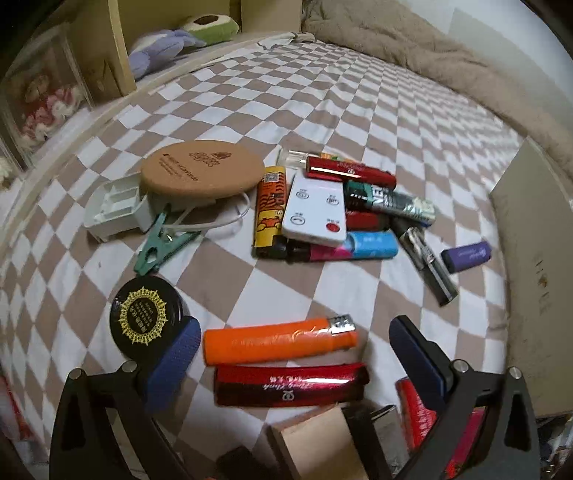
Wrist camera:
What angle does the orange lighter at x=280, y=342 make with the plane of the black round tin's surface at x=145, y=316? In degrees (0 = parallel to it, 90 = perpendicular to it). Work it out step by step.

Ends: right x=356, y=330; left x=203, y=348
Axis, left to right (right, down, forward): x=0.99, y=-0.07, z=0.13
Other normal: x=0.11, y=-0.53, z=-0.84
Result: 2°

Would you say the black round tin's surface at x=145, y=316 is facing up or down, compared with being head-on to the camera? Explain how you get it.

Normal (right, down, forward): x=0.11, y=-0.53, z=-0.84
Result: up

